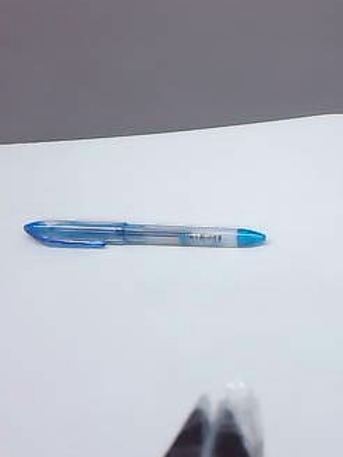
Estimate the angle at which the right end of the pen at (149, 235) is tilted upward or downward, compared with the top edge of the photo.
downward by 1 degree
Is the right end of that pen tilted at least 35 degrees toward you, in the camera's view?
no
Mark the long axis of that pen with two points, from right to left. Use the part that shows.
(265, 238) and (24, 232)
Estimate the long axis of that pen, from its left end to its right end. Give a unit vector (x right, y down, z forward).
(0.97, 0.03, -0.25)
